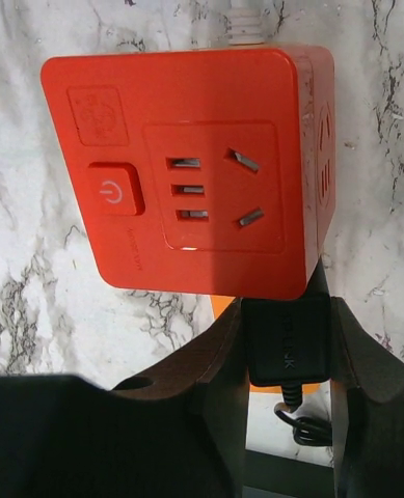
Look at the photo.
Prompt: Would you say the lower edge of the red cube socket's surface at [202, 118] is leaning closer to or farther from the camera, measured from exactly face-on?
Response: farther

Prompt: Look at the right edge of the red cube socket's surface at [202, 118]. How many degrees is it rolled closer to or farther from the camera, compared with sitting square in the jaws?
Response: 10 degrees closer

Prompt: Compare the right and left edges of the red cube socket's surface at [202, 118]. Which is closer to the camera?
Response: right

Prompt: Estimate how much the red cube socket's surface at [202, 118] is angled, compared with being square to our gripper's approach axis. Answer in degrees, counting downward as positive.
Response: -21

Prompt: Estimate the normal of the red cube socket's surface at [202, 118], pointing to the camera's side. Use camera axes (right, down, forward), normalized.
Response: (-0.38, 0.46, -0.80)

